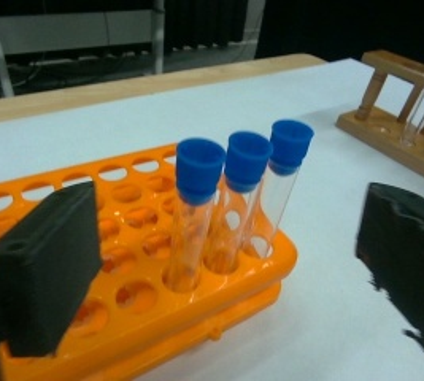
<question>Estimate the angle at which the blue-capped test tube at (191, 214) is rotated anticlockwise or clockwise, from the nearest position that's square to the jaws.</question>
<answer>6 deg clockwise</answer>
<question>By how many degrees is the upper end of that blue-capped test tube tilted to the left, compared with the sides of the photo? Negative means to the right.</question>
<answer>-8</answer>
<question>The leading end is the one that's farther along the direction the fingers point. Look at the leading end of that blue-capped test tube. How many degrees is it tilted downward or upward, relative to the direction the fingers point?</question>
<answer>64 deg downward</answer>
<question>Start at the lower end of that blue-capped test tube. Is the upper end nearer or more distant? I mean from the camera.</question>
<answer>Nearer</answer>
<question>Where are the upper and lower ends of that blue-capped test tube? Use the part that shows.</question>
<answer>(201, 138) and (181, 292)</answer>
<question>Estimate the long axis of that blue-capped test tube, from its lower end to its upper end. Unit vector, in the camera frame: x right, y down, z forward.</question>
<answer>(0.13, -0.73, -0.67)</answer>
